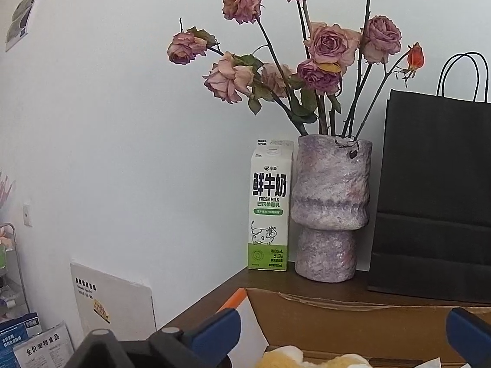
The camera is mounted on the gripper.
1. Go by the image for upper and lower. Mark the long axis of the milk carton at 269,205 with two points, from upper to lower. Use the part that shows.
272,140 and 268,270
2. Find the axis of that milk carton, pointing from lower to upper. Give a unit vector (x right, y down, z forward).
x=0.02, y=-1.00, z=-0.05
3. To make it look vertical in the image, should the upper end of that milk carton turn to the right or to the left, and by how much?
turn it 2 degrees left
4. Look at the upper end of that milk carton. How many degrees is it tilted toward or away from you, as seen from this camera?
7 degrees toward
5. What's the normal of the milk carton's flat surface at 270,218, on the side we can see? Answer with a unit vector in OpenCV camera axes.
x=-0.21, y=0.05, z=-0.98
